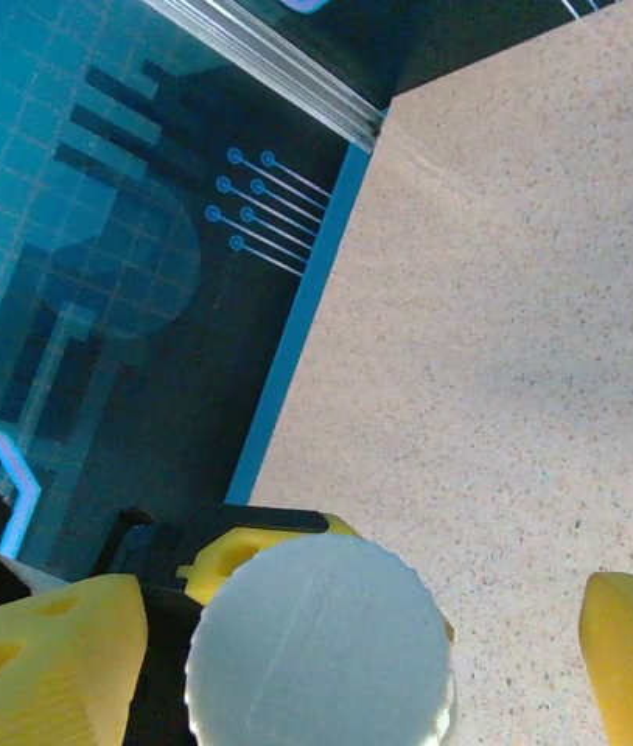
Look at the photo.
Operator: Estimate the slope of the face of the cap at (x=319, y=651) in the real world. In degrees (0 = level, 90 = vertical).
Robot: 45°
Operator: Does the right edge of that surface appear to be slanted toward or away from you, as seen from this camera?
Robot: toward
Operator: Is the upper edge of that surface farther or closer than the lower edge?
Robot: farther
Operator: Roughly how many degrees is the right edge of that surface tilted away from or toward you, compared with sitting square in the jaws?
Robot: 5° toward
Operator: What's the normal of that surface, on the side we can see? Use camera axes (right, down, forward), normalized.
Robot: [-0.14, -0.63, -0.76]
